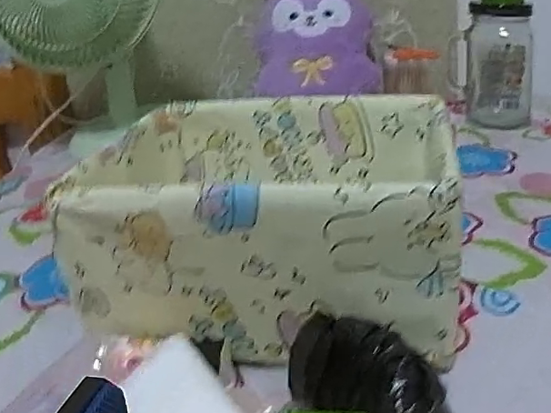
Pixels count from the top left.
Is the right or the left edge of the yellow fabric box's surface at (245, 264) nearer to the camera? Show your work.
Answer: Normal (right, down, forward): x=-0.19, y=0.44, z=-0.87
Result: Right.
